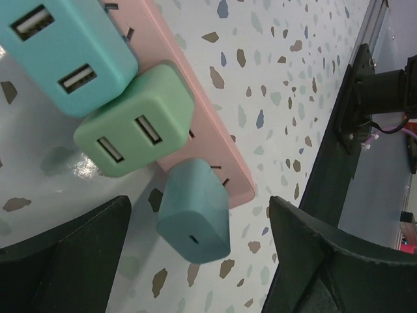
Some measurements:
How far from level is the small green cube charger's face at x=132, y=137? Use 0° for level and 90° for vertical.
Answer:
45°
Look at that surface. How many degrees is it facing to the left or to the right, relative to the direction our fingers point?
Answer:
to the right by 5°
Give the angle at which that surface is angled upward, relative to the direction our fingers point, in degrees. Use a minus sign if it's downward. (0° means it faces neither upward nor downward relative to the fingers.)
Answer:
18
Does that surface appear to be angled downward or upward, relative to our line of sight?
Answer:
downward
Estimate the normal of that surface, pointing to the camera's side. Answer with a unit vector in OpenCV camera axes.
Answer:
(0.08, 0.49, -0.87)
